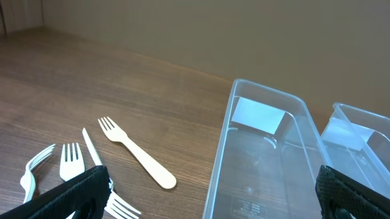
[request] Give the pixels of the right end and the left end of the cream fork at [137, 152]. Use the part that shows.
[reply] [174, 185] and [99, 118]
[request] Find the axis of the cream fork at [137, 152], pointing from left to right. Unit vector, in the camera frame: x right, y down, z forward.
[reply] [0.74, 0.49, -0.46]
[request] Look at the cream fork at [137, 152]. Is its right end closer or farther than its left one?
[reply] Closer.
